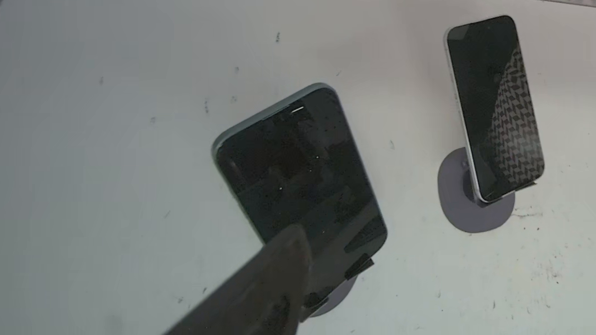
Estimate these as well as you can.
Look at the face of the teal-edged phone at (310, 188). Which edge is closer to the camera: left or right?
Left.

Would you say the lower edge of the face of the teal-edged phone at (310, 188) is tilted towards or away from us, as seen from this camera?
Away.

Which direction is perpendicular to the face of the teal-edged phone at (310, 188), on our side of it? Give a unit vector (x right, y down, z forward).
(0.35, 0.47, -0.81)

